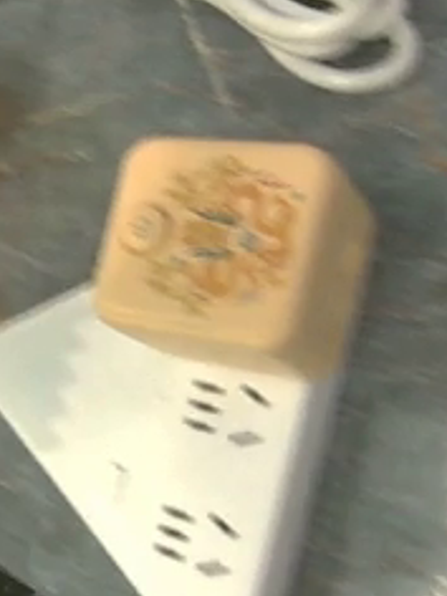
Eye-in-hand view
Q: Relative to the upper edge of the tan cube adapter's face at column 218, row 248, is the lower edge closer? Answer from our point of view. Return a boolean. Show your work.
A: Normal (right, down, forward): [-0.30, -0.20, -0.93]
Result: true
